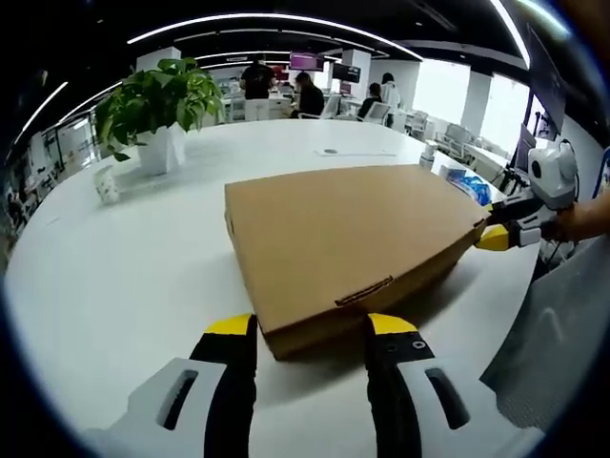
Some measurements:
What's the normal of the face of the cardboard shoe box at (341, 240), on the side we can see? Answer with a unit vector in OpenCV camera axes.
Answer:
[0.06, -0.75, -0.66]
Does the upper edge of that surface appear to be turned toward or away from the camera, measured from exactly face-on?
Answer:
away
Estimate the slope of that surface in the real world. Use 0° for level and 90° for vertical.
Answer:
1 deg
